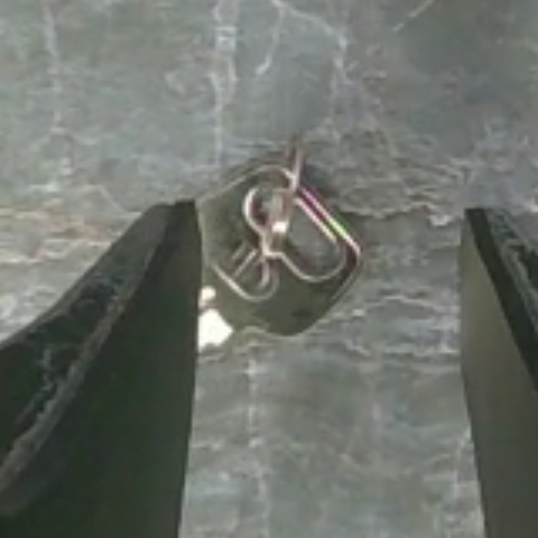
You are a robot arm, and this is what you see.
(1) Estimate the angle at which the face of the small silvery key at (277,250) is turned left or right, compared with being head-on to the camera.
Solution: Left by 1 degree
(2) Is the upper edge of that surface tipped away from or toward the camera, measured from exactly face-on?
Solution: Toward the camera
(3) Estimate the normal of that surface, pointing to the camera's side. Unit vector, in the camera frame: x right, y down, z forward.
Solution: [-0.02, 0.30, -0.95]
